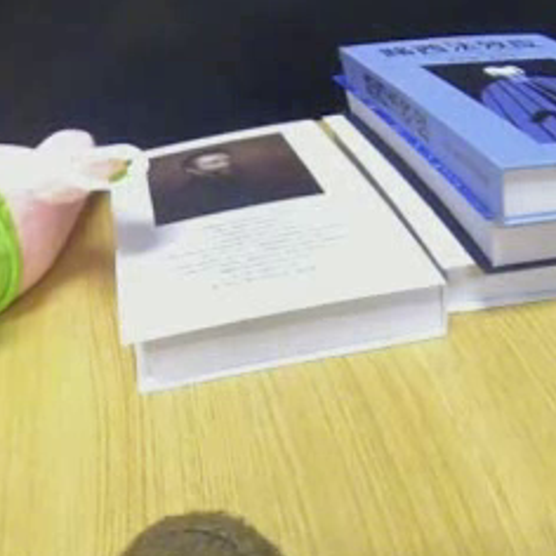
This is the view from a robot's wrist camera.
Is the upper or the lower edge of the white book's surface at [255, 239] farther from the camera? Upper
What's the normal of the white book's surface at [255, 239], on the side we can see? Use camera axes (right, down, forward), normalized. (-0.16, -0.83, -0.54)
